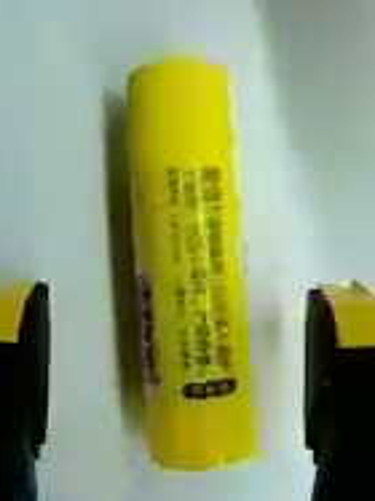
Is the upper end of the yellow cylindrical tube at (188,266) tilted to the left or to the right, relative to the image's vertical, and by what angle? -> 5 deg left
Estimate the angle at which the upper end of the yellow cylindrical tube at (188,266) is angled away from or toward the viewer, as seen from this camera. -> 2 deg toward
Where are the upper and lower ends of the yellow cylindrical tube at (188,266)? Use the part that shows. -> (170,59) and (207,469)
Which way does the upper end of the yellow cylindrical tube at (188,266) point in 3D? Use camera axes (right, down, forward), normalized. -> [-0.09, -1.00, 0.00]
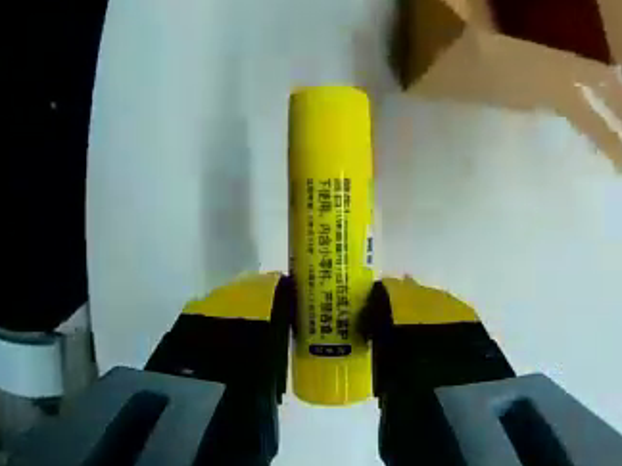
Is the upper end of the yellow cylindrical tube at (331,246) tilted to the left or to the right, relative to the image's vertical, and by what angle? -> 2 deg left
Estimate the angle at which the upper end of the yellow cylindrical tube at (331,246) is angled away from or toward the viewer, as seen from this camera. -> 6 deg toward
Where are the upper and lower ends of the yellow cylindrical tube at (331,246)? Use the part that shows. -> (326,87) and (336,404)
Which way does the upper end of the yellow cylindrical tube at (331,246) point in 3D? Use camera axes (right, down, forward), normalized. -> [-0.02, -1.00, -0.06]
